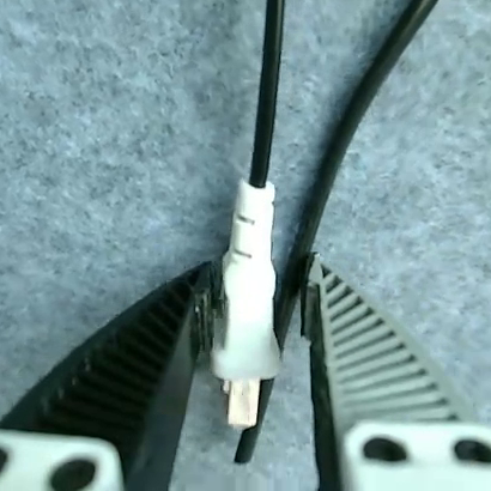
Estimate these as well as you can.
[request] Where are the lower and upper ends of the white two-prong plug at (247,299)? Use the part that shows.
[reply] (240,427) and (254,182)
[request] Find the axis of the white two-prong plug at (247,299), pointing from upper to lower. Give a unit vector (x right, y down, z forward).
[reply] (-0.06, 0.97, 0.22)
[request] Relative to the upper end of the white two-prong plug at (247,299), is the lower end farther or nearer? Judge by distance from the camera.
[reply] Farther
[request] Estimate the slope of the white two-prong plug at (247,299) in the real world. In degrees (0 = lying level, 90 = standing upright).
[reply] 11 deg
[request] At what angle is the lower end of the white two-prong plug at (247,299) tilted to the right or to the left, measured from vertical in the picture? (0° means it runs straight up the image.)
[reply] 3 deg left
